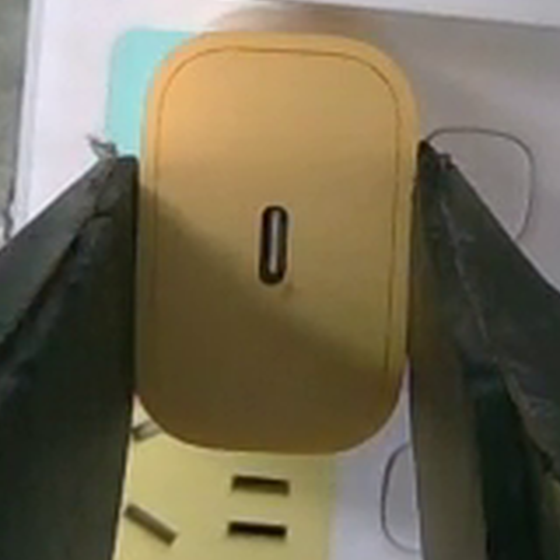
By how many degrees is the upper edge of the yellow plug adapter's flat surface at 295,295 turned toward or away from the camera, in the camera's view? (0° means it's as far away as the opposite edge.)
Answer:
17 degrees toward the camera.
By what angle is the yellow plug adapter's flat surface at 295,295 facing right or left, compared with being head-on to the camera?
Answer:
1 degree left.
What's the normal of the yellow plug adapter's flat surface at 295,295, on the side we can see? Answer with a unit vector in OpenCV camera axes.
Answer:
[-0.03, 0.27, -0.96]
